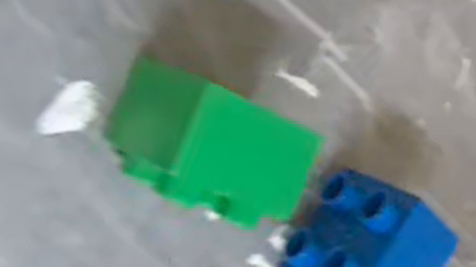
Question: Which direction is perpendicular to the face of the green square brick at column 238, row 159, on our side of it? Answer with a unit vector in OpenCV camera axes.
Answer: (0.52, 0.20, -0.83)

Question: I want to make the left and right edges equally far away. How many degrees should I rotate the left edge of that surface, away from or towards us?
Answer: turn it away from us by 32 degrees

